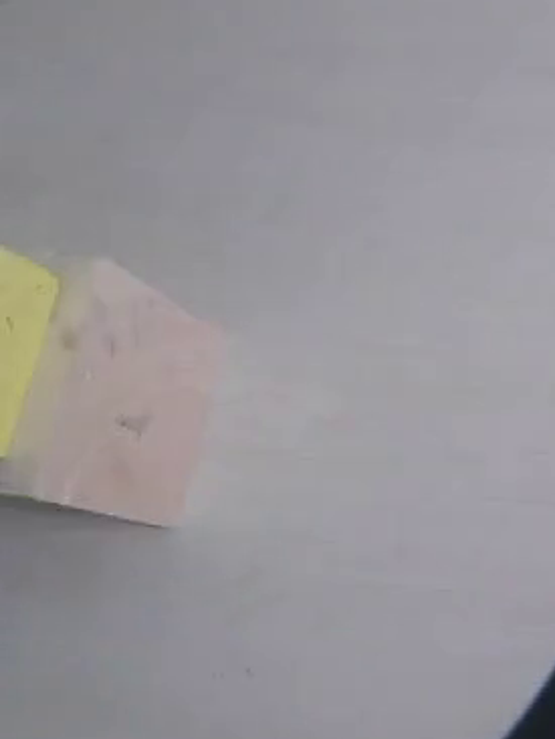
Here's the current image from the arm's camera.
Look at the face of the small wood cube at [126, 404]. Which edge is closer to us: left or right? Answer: the left edge
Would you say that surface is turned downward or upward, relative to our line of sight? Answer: downward
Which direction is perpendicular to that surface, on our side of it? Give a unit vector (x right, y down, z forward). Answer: x=0.87, y=0.12, z=-0.48
